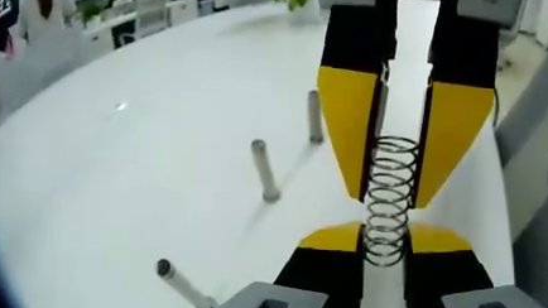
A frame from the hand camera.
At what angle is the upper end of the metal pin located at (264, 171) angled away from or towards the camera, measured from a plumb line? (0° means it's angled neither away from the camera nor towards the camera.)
0°
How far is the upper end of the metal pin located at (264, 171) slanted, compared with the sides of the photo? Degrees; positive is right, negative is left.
-16
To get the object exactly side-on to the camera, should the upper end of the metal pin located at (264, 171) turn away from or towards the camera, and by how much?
Turn it 41° away from the camera
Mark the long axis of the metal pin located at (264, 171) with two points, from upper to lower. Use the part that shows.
(256, 140) and (274, 201)
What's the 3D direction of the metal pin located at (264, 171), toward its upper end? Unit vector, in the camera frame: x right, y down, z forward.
[-0.17, -0.77, -0.61]
